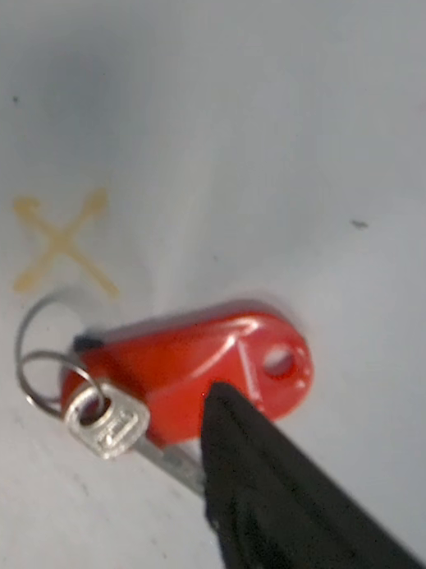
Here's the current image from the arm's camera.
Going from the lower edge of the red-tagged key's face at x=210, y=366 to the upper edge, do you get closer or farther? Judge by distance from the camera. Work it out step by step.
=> Normal (right, down, forward): x=0.30, y=0.41, z=-0.86
Result: Closer
